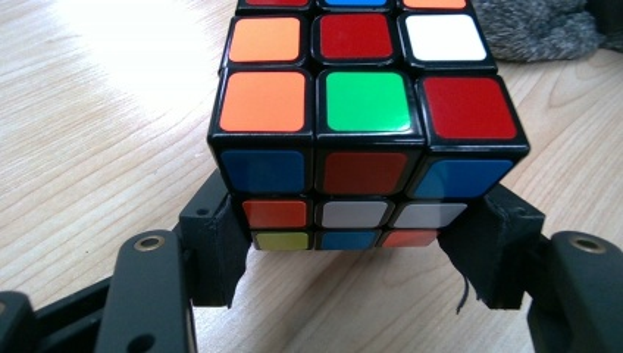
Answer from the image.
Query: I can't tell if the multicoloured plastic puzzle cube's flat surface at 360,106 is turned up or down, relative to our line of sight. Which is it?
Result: up
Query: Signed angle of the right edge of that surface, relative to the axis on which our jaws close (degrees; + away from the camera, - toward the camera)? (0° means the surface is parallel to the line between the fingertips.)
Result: 1
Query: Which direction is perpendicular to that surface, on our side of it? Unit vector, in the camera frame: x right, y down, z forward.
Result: x=0.02, y=-0.41, z=-0.91
